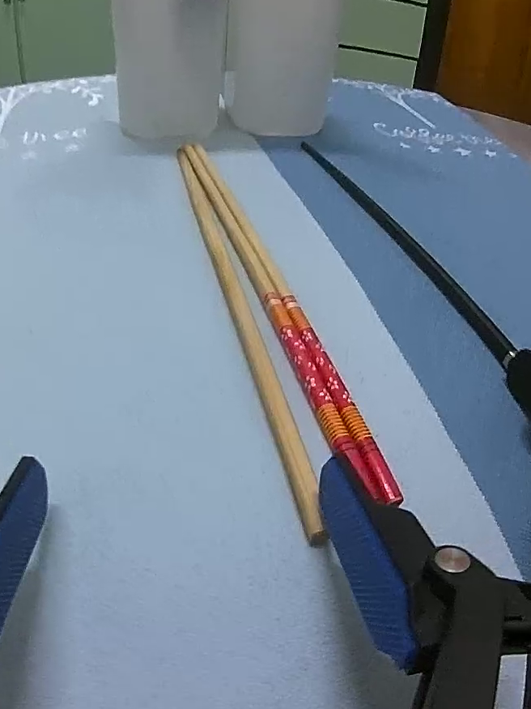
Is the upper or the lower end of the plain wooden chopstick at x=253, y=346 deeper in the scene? Upper.
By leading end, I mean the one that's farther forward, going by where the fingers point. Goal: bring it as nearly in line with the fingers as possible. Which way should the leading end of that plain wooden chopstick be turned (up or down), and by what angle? Turn it down by 28 degrees.
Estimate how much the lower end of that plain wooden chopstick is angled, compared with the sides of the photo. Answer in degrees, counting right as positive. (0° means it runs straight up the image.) 20
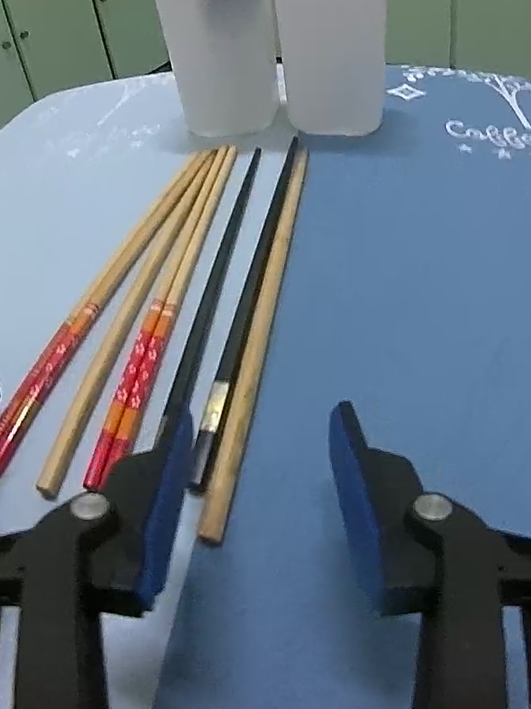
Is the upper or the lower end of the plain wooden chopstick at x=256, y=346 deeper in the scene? Upper.
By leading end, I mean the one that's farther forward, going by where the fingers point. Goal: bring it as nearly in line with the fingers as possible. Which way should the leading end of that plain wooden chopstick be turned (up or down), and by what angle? Turn it down by 31 degrees.
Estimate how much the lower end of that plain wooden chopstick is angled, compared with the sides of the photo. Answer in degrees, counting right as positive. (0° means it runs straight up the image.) -14
